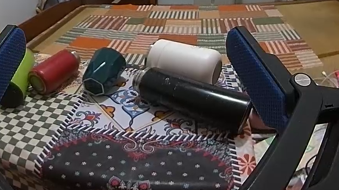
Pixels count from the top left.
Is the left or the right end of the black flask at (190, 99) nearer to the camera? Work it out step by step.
Ends: right (248, 117); left (134, 76)
Axis, left to right (right, down, forward): (0.84, 0.37, -0.40)
Result: the right end

